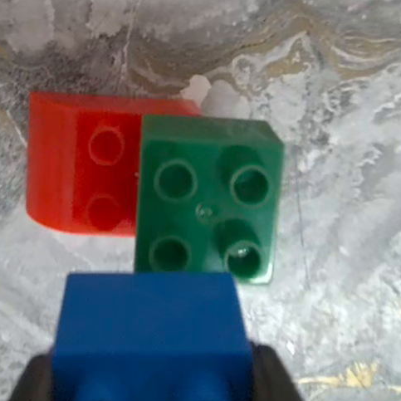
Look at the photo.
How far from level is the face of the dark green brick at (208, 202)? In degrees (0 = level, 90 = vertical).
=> 5°
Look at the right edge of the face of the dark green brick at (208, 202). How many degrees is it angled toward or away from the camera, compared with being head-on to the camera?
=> 2° away from the camera
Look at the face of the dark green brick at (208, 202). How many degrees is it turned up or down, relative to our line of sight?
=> 19° down
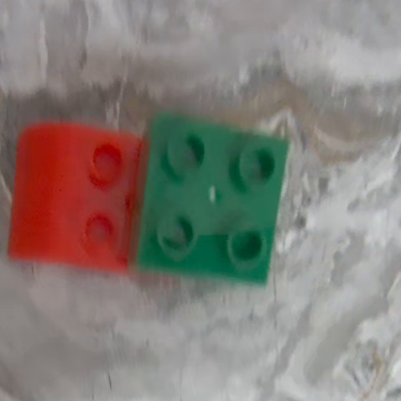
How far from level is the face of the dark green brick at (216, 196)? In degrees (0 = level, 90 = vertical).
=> 3°
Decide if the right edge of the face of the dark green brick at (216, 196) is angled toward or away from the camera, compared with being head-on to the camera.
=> Away from the camera
